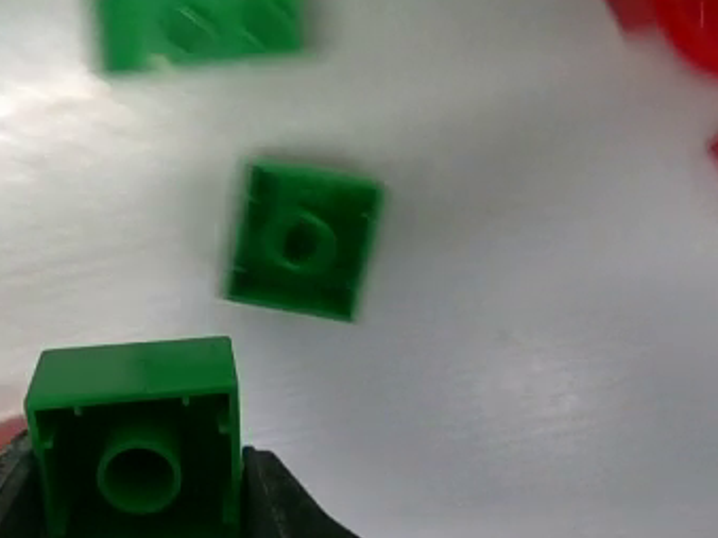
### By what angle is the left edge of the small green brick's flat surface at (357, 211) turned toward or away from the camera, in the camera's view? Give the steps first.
Normal (right, down, forward): [0.22, 0.13, -0.97]
Result: 12 deg toward

